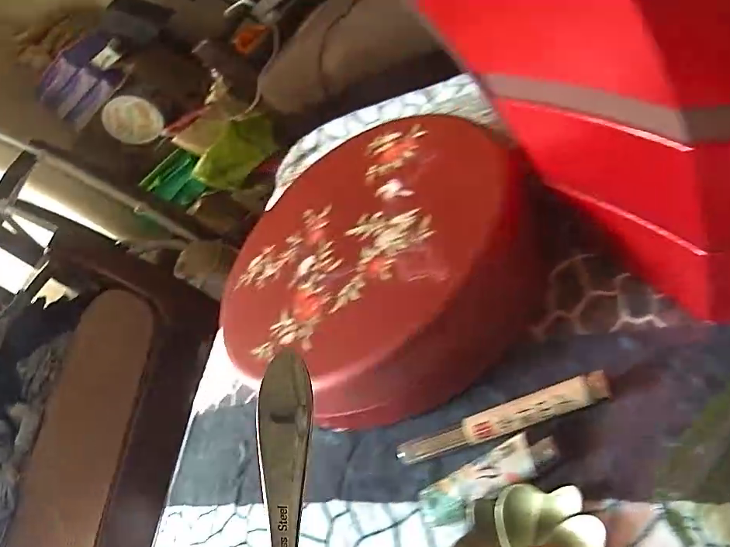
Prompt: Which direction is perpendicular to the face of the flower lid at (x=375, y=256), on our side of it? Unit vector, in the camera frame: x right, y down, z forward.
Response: (-0.59, -0.56, -0.58)

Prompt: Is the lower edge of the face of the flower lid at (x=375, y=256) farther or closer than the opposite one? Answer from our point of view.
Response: Closer.

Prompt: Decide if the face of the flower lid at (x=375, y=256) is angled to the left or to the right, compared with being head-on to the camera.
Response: Left.

